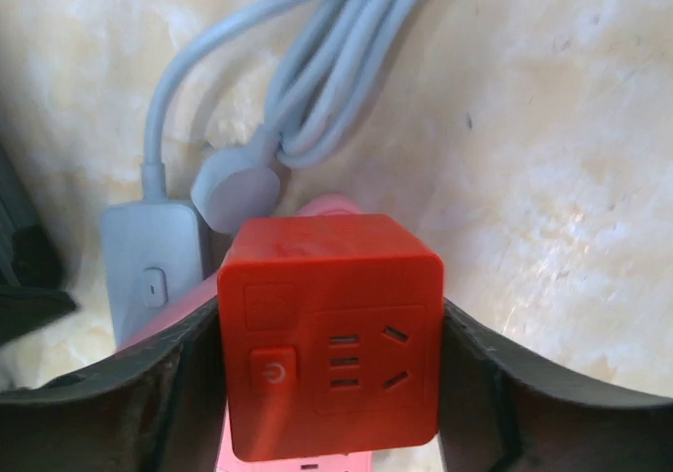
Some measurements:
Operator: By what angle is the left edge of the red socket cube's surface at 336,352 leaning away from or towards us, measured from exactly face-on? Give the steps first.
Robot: Normal (right, down, forward): x=0.08, y=0.20, z=-0.98
Result: 5° towards us
